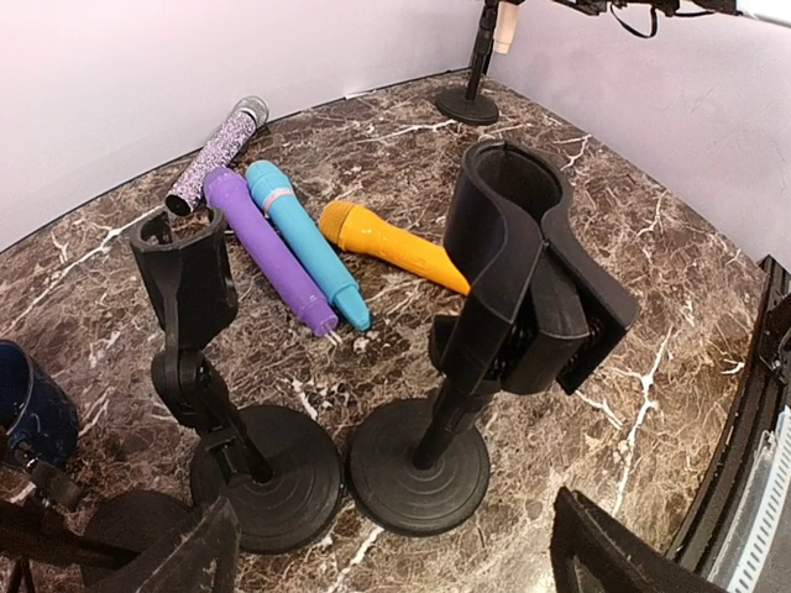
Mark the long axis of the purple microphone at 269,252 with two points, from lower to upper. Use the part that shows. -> 328,333 and 213,170
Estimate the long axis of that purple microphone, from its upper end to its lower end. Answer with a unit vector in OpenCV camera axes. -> [0.61, 0.71, -0.36]
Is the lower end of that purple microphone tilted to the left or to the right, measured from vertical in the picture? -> to the right
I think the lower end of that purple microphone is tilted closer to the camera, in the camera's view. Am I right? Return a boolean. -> true
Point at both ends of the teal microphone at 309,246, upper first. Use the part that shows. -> 252,163 and 368,328
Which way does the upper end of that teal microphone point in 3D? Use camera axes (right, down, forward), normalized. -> [-0.57, -0.73, 0.38]
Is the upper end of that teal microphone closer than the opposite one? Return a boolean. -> false
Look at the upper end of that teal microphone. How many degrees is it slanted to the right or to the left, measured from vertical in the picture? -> 35 degrees to the left
